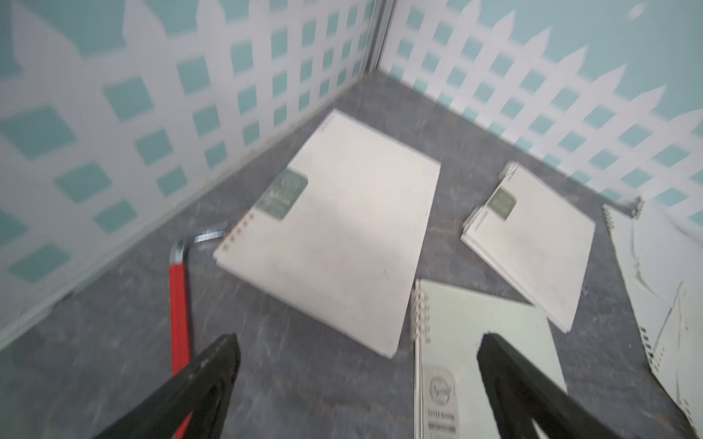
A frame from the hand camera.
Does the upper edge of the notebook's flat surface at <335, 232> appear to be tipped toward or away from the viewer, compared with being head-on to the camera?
Away from the viewer.
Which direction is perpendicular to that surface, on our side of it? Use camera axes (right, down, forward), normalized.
(0.23, -0.53, -0.81)
